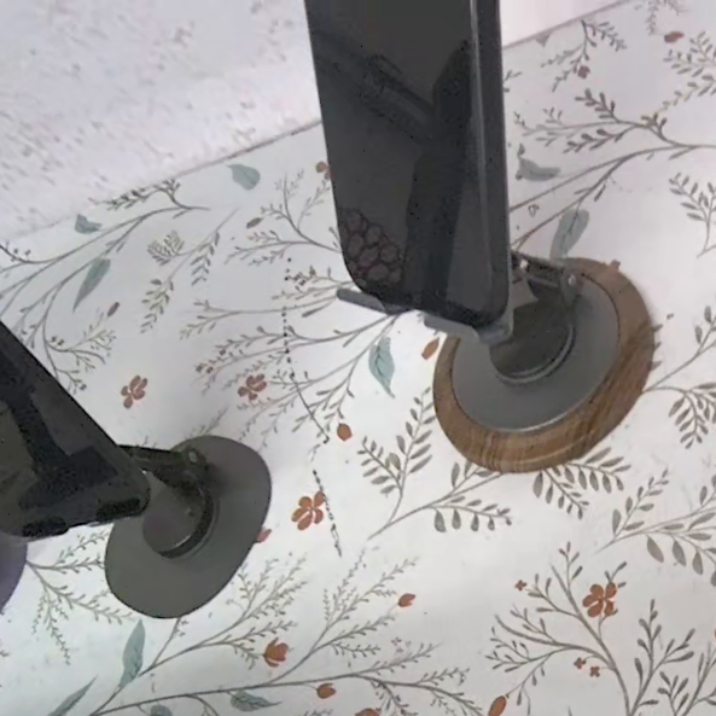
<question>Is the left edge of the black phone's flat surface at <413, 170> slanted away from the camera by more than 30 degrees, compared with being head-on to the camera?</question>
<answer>yes</answer>
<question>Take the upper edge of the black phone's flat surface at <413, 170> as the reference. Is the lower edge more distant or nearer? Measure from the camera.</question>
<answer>more distant</answer>
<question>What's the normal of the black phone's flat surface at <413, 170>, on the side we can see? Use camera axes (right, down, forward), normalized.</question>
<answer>x=-0.79, y=0.23, z=-0.57</answer>
